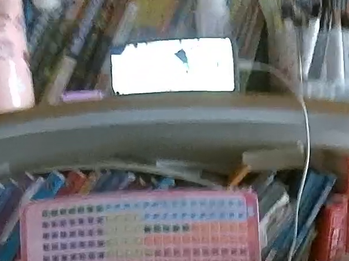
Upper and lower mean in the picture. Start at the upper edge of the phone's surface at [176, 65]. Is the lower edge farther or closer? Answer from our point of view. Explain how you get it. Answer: Normal (right, down, forward): (-0.17, -0.12, -0.98)
Result: Closer.
